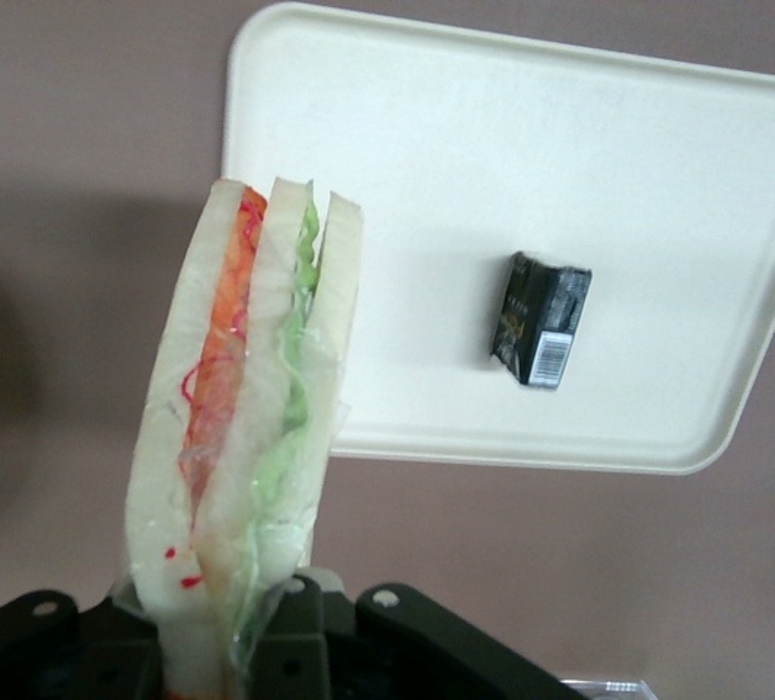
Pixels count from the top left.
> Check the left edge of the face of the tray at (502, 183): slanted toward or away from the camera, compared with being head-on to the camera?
toward the camera
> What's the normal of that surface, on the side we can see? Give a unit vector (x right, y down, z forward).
(0.20, 0.31, -0.93)
